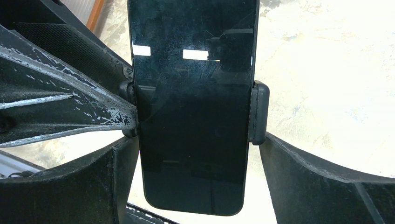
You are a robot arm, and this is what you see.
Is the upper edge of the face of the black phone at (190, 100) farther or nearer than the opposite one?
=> nearer
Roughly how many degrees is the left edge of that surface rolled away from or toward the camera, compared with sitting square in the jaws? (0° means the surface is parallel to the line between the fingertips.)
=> 8° away
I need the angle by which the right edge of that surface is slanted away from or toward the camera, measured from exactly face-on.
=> 11° toward
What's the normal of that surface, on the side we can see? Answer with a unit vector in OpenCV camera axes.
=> x=-0.16, y=0.27, z=-0.95
